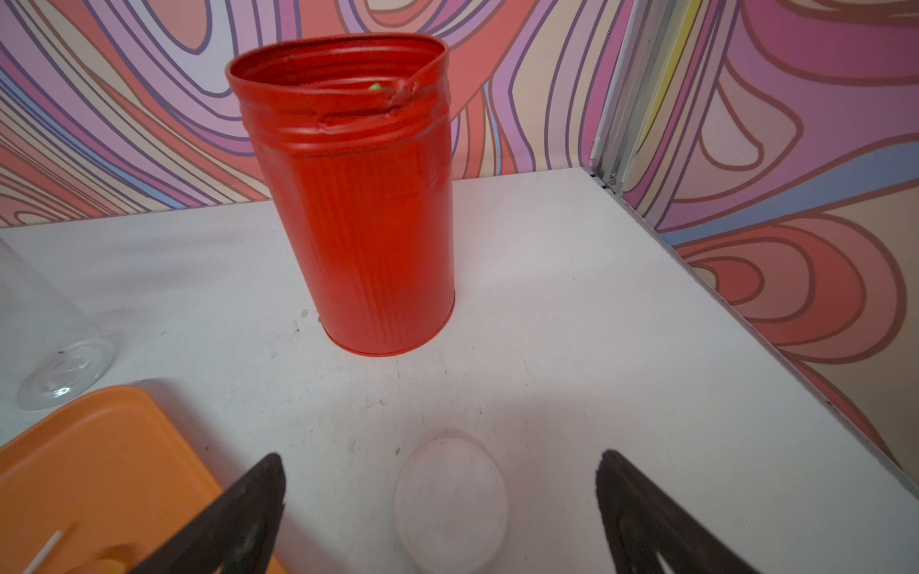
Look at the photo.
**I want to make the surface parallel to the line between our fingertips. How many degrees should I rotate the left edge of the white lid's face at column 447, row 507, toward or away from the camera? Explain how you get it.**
Normal (right, down, forward): [0.04, -0.73, -0.69]
Line between the fingertips: [1.00, 0.01, 0.04]
Result: 0 degrees

